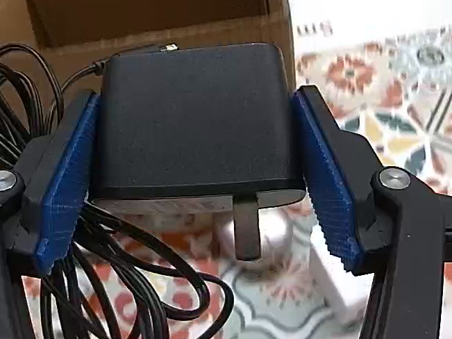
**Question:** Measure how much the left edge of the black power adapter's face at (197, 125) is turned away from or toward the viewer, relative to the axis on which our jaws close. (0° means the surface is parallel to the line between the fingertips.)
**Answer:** 6 deg away

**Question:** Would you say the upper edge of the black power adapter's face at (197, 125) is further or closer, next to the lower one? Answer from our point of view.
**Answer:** Further

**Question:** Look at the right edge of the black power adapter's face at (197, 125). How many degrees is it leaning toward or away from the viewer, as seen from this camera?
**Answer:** 5 deg toward

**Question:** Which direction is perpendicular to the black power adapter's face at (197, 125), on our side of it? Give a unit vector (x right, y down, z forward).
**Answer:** [-0.03, -0.24, -0.97]

